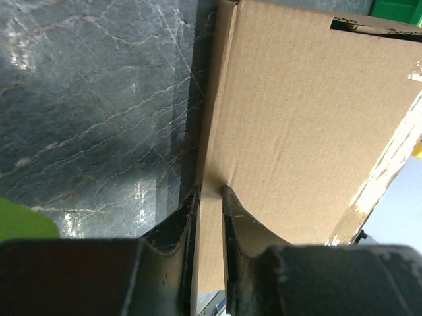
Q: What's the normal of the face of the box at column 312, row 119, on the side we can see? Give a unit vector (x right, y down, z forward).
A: (0.22, 0.56, -0.80)
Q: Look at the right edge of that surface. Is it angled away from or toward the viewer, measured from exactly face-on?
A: away from the viewer
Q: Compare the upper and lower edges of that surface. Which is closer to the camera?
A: the upper edge
